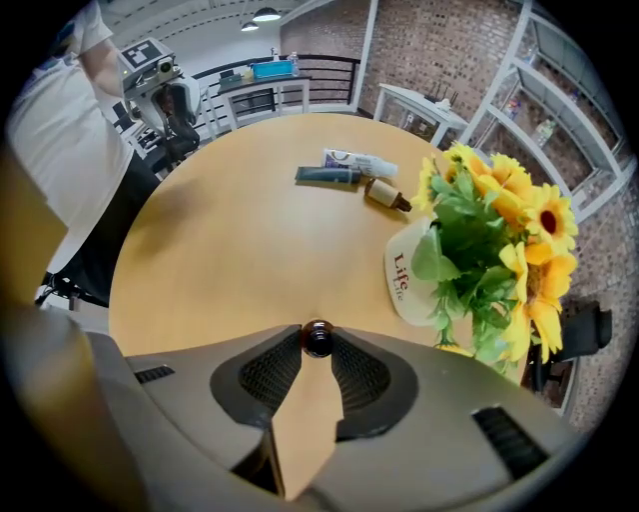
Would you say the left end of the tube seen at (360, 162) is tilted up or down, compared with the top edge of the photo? up
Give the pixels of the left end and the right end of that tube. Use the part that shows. (323, 155) and (397, 172)
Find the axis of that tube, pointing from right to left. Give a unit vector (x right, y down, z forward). (-0.99, -0.14, -0.06)
